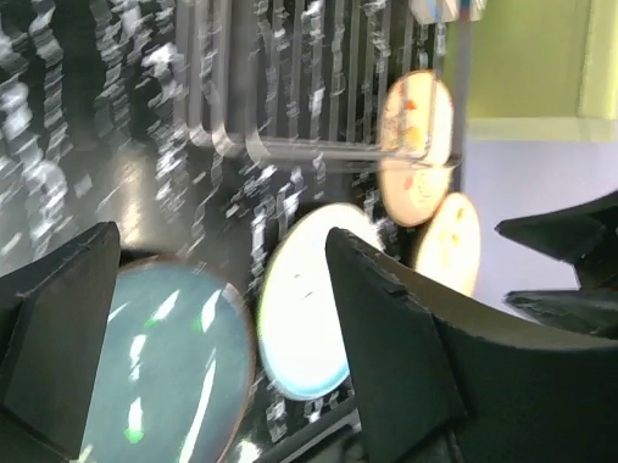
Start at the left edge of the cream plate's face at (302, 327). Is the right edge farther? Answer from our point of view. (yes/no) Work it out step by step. Normal (right, down, forward): (0.79, 0.13, -0.59)
Result: Yes.
